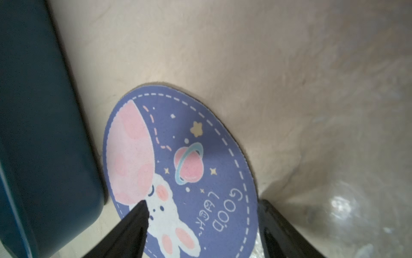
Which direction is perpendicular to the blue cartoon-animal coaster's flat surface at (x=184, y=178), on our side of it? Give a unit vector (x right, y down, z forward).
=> [-0.44, 0.19, -0.88]
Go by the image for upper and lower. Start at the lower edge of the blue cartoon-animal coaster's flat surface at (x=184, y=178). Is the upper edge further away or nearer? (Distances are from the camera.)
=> Nearer
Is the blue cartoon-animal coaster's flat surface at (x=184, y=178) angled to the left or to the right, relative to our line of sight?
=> Left
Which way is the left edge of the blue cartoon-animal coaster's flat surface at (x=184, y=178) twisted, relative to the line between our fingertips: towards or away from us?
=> Away
